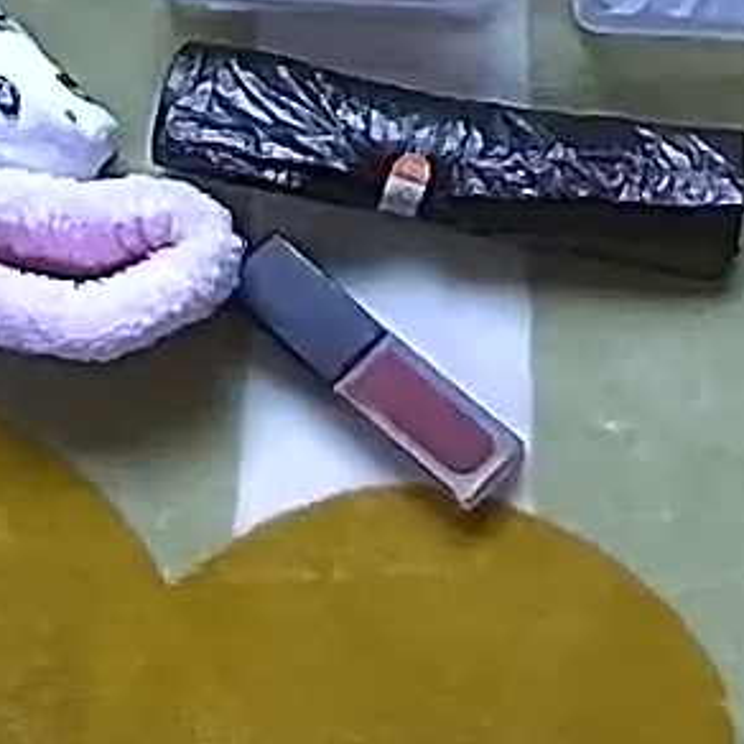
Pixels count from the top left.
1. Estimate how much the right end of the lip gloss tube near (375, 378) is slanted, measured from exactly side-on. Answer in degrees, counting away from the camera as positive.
-8
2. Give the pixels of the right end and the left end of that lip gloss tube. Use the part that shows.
(512, 493) and (241, 257)
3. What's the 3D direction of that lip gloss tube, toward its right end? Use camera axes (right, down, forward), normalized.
x=0.72, y=0.68, z=-0.13
